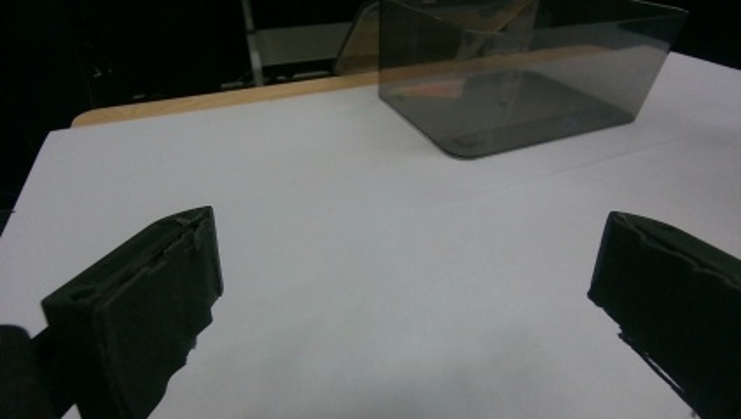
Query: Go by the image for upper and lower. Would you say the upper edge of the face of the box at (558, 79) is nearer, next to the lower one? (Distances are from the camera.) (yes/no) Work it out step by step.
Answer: Normal (right, down, forward): [0.41, 0.58, -0.71]
Result: Yes
